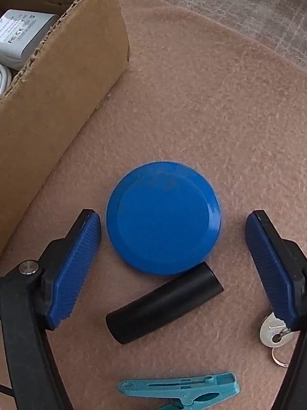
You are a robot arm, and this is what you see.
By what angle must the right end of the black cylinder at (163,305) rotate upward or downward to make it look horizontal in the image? Turn it down by 31°
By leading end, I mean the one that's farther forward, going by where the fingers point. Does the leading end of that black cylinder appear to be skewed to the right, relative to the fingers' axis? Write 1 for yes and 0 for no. 1
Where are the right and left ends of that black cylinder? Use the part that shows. (213,272) and (111,334)
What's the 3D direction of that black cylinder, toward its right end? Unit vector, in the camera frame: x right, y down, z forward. x=0.82, y=-0.57, z=-0.03
